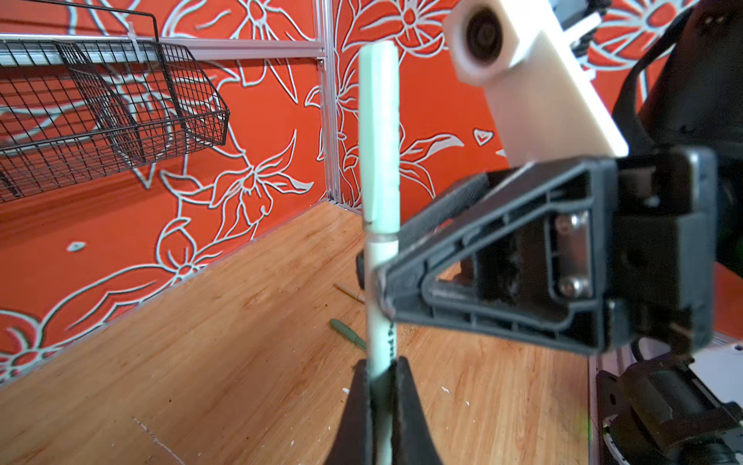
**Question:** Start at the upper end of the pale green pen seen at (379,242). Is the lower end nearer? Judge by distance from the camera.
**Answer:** nope

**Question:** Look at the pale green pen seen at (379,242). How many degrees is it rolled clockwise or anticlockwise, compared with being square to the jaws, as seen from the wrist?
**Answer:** 0 degrees

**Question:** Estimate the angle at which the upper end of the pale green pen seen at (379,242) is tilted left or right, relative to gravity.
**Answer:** 3 degrees left

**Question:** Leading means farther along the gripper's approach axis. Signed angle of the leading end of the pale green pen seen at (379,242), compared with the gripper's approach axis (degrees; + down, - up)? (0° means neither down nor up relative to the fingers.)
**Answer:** -72

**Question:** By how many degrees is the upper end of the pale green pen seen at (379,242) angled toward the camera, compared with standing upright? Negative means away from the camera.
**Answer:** -24

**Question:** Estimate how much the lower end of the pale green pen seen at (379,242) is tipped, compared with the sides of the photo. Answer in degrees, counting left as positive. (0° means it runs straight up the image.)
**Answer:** 0

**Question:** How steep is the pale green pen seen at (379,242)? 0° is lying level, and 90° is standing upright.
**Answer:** 65 degrees

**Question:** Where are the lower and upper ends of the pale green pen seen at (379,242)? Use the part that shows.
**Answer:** (380,464) and (379,41)

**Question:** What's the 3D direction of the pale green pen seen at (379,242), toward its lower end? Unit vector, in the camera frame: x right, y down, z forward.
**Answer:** (0.01, 0.98, 0.18)

